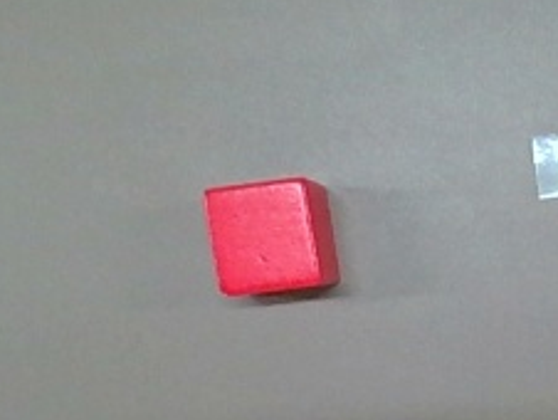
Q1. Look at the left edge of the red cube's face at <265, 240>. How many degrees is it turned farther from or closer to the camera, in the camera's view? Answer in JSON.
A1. {"direction": "farther", "degrees": 15}

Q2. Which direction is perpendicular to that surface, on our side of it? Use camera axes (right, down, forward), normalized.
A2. (-0.25, -0.02, -0.97)

